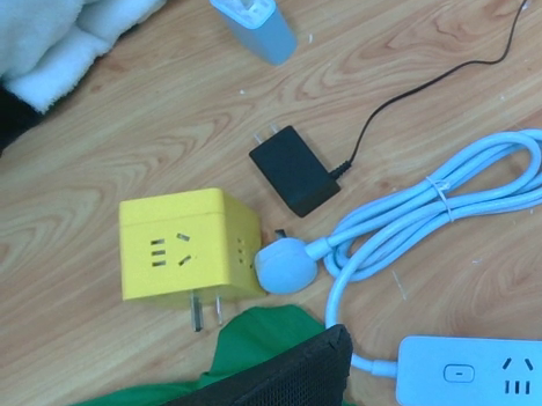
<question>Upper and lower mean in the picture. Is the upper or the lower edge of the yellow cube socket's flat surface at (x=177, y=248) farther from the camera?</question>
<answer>The upper edge.</answer>
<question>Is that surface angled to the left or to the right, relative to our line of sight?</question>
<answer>To the left.</answer>
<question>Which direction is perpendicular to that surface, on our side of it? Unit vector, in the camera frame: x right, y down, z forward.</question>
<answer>[-0.34, -0.29, -0.90]</answer>
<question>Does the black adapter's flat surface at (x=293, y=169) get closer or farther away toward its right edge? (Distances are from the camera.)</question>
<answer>Closer.</answer>
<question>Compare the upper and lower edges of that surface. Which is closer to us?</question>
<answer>The lower edge.</answer>
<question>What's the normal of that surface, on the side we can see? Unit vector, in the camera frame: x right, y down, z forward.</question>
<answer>[-0.36, -0.30, -0.88]</answer>
